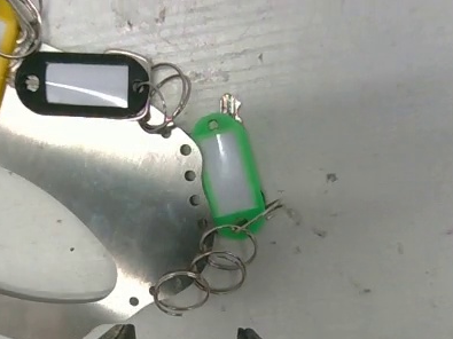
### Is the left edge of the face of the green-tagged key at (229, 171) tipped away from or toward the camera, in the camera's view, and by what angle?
away by 2 degrees

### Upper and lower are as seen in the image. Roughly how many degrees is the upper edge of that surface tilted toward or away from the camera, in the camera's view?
toward by 5 degrees

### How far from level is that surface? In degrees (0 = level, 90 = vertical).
3 degrees

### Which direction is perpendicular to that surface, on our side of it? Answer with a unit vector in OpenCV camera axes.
x=-0.04, y=0.09, z=-1.00

